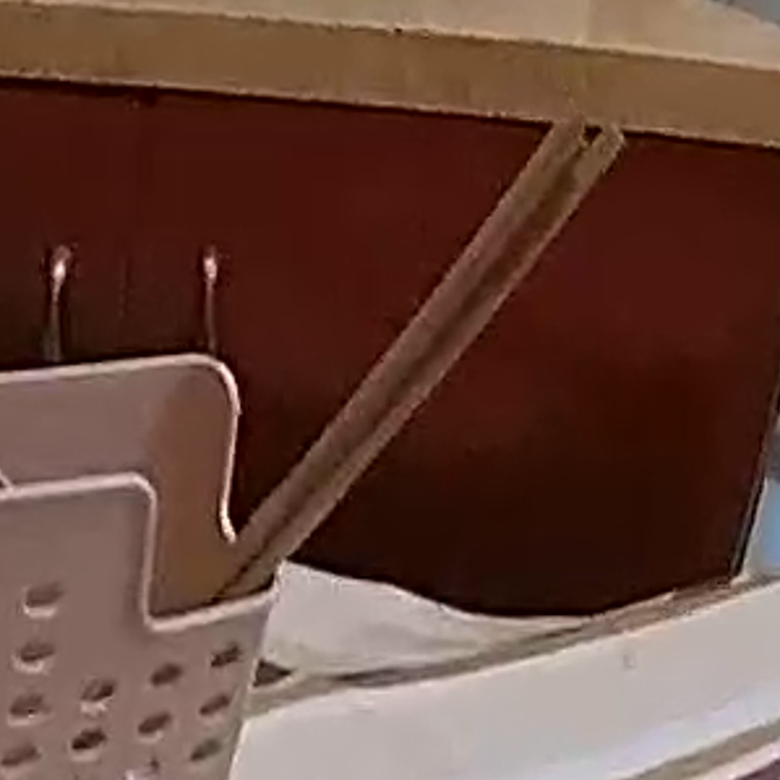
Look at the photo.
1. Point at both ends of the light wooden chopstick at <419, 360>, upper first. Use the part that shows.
<600, 116> and <222, 592>
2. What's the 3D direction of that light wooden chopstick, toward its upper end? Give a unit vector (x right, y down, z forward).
x=0.64, y=-0.75, z=-0.15
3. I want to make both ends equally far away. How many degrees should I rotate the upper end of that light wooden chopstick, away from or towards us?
Turn it away from us by 7 degrees.
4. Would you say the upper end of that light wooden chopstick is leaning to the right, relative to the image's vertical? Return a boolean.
True
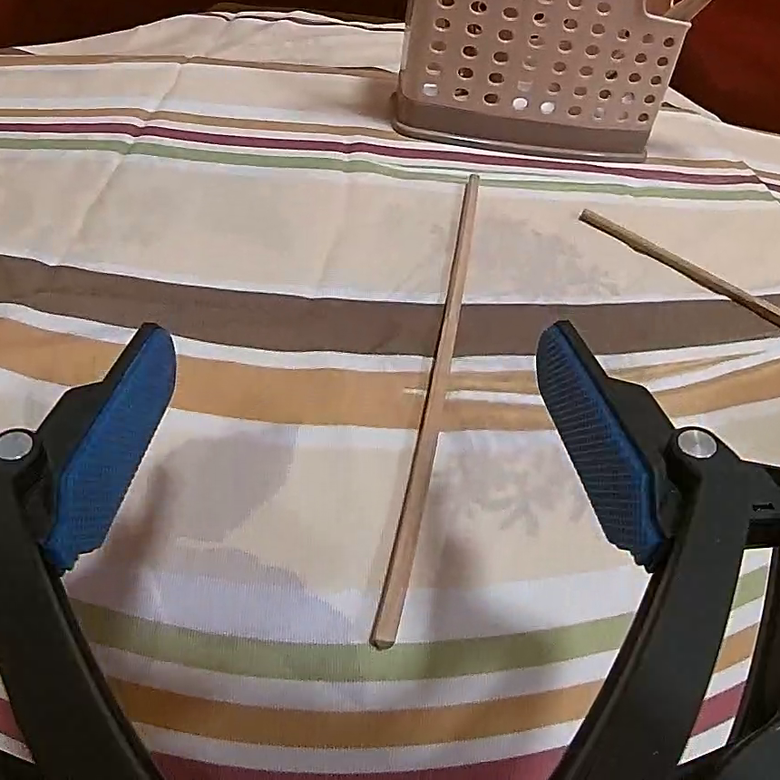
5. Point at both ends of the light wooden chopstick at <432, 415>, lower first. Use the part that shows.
<377, 648> and <472, 175>
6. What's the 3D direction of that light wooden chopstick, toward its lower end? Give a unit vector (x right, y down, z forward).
x=-0.20, y=0.79, z=-0.57
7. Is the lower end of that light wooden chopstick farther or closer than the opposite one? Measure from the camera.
Closer.
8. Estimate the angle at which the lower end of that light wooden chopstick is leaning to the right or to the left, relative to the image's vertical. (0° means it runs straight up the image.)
Left by 11 degrees.
